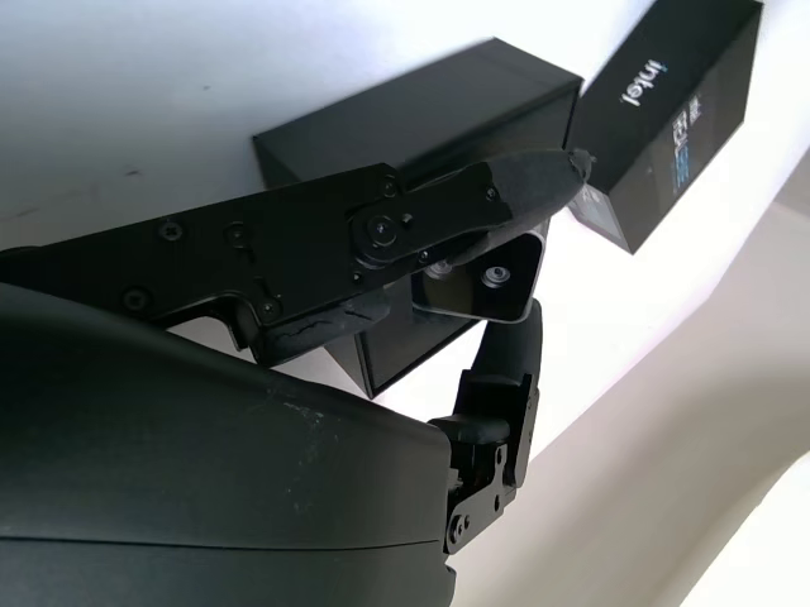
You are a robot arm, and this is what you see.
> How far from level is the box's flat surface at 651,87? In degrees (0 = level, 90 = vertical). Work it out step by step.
Normal (right, down, forward): [-0.34, -0.17, -0.93]
Up: [0.63, 0.58, -0.52]
Result: 80°
